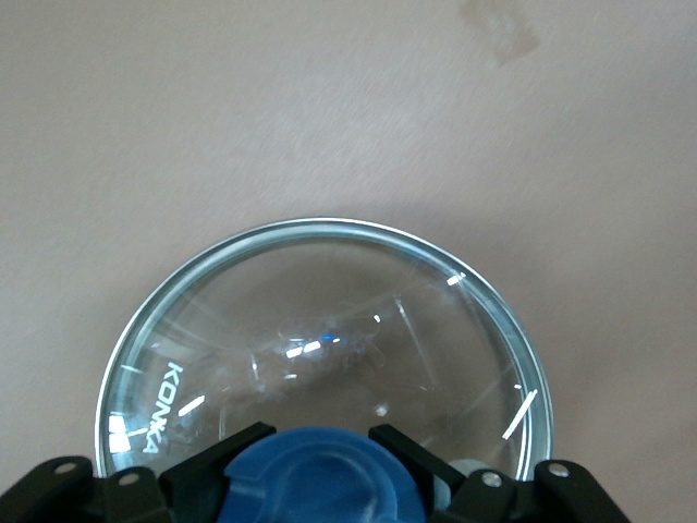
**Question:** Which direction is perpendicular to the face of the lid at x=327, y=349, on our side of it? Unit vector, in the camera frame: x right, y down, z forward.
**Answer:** [0.03, 0.05, -1.00]

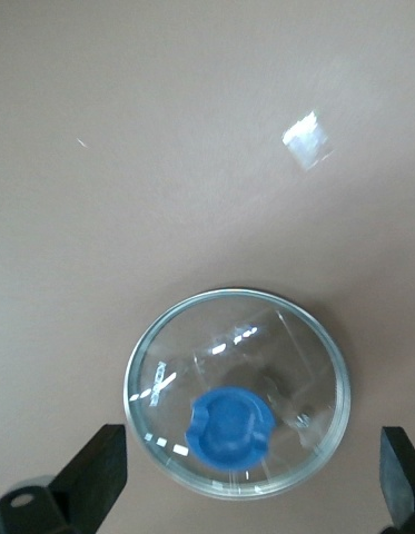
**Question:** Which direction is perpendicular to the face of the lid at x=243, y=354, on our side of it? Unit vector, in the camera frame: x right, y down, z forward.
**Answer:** [-0.19, 0.15, -0.97]

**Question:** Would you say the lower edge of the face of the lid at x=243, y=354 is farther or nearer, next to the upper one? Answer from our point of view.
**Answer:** Farther

